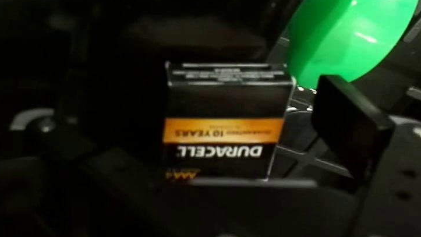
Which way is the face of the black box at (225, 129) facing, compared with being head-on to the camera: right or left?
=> right
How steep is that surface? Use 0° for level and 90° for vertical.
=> 2°
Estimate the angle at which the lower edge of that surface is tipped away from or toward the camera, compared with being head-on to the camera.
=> away by 40°
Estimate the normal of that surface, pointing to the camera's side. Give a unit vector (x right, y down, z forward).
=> x=0.19, y=0.62, z=-0.76
